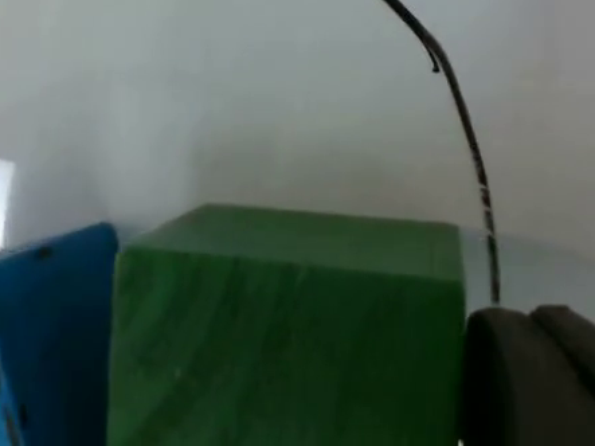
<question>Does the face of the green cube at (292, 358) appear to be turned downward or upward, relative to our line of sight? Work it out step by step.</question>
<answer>Normal (right, down, forward): [-0.20, 0.10, -0.98]
Result: down</answer>
